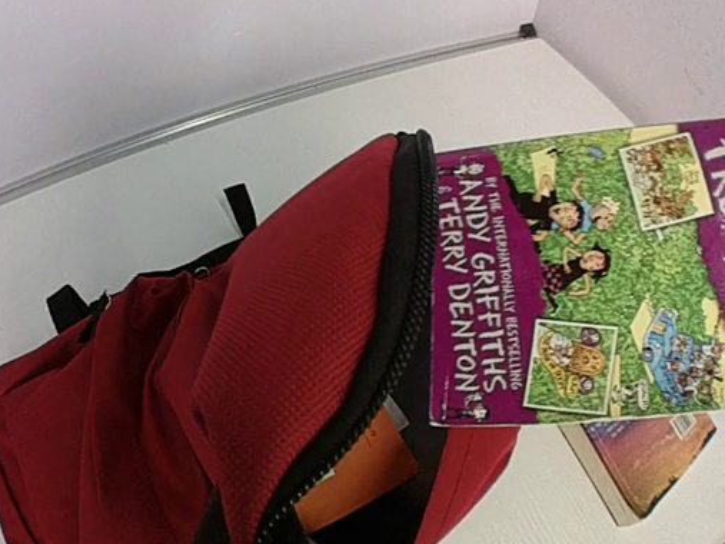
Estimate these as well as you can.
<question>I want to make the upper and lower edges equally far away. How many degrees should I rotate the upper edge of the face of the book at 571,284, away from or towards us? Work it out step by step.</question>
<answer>Normal (right, down, forward): (-0.29, -0.09, -0.95)
Result: turn it towards us by 4°</answer>
